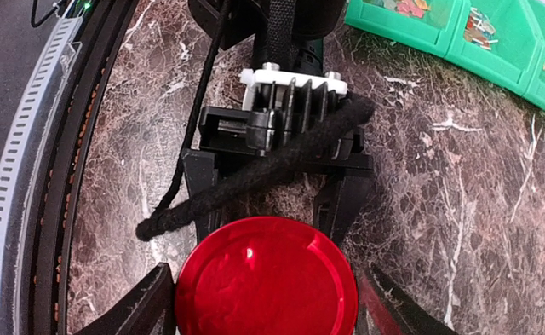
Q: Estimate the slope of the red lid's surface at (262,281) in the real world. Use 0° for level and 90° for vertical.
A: 4°
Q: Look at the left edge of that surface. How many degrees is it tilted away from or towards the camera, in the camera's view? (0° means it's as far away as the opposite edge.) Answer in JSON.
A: {"direction": "towards", "degrees": 1}
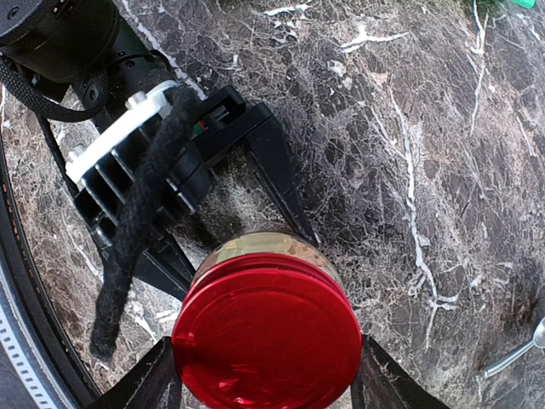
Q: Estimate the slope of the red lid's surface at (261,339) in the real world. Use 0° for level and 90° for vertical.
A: 3°
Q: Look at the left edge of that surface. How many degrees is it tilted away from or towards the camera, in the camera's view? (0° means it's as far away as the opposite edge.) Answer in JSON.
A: {"direction": "away", "degrees": 2}
